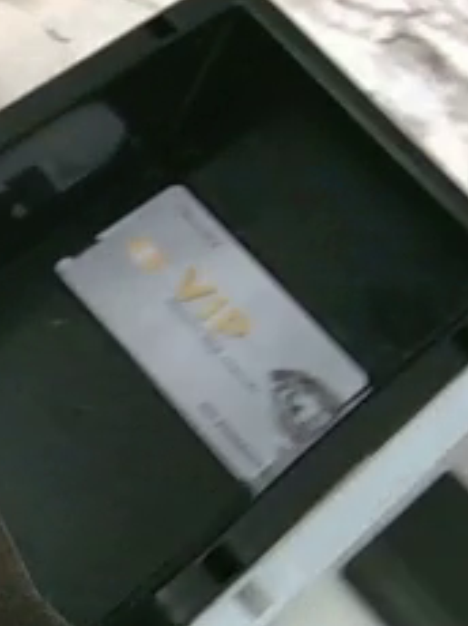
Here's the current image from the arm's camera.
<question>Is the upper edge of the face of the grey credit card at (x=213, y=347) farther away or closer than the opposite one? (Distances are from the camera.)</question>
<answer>Farther away</answer>
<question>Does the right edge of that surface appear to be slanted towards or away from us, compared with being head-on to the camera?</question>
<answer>Away</answer>
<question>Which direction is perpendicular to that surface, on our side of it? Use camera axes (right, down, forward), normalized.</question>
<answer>(0.33, -0.42, -0.85)</answer>
